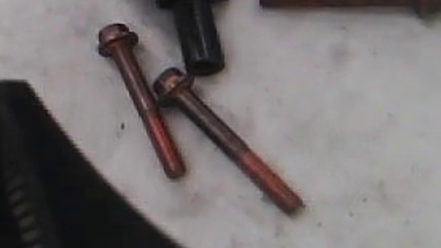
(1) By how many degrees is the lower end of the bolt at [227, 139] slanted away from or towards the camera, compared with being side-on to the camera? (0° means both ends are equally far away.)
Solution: towards the camera by 10°
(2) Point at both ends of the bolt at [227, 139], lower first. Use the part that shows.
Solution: [298, 210] and [162, 74]
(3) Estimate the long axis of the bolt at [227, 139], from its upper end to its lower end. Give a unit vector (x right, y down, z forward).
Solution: [0.68, 0.70, -0.19]
